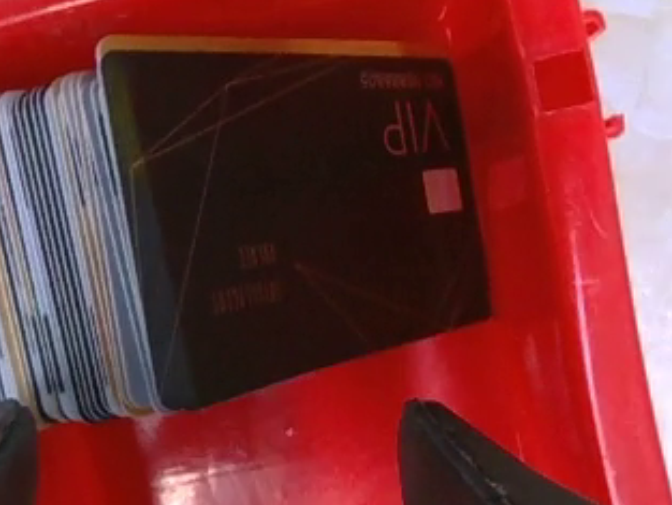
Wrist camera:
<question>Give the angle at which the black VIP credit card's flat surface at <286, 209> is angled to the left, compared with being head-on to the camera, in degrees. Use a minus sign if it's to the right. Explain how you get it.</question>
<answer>Normal (right, down, forward): [0.65, -0.01, -0.76]
Result: -38</answer>
